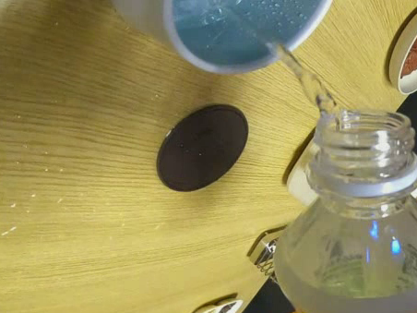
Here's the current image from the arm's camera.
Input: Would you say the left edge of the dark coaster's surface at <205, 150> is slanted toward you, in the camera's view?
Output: Yes
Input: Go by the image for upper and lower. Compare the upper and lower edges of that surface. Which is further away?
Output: Lower
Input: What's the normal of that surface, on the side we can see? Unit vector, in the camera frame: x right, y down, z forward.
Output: [0.56, 0.54, -0.63]
